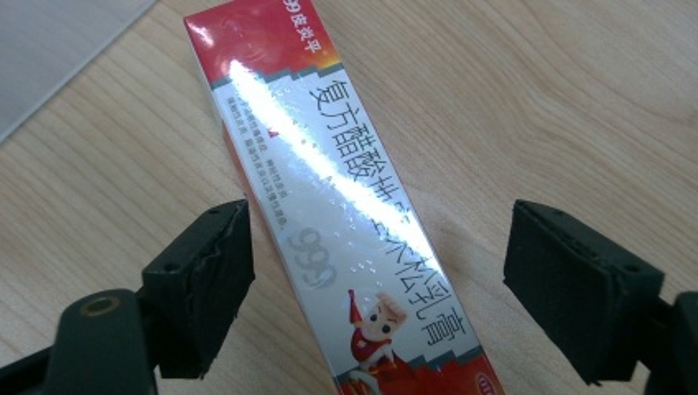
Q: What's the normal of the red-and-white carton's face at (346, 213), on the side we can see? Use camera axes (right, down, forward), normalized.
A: (0.05, -0.17, -0.98)
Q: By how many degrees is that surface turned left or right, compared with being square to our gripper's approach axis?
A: 2° right
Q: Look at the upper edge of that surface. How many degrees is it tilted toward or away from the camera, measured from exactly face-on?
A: 8° away
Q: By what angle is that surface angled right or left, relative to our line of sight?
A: 2° right
